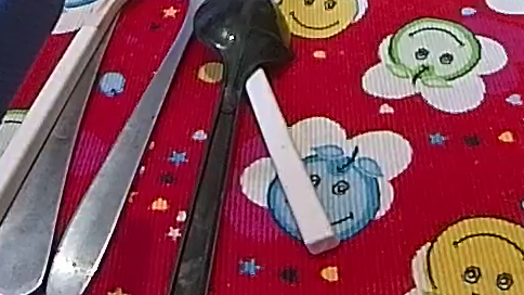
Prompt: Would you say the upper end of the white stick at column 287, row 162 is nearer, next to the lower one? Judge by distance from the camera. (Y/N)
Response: N

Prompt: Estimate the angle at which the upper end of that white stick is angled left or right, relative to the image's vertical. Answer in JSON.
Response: {"direction": "left", "degrees": 22}

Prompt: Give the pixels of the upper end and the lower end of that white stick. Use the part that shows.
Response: column 251, row 71 and column 324, row 251

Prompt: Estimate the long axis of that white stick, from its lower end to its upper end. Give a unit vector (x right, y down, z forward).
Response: x=-0.24, y=-0.73, z=0.64

